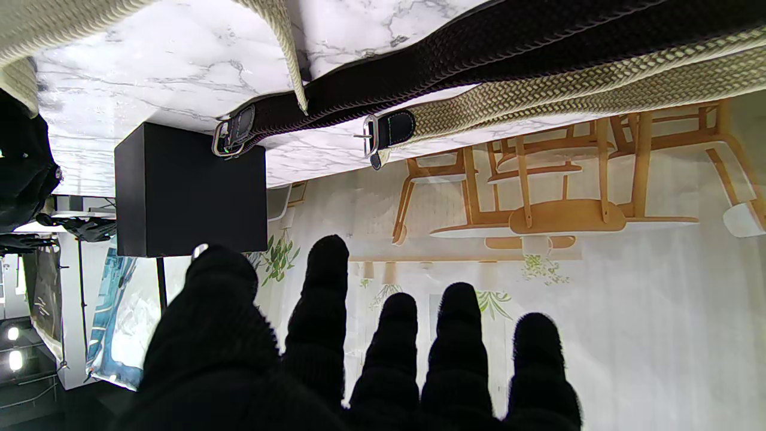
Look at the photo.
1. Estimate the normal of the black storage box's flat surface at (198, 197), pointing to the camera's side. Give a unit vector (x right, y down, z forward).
[0.78, -0.02, -0.63]
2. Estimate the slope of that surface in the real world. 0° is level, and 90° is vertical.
87°.
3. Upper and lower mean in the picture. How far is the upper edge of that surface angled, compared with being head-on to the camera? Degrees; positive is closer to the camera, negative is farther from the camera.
-4
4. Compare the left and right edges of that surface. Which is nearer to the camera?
Left.
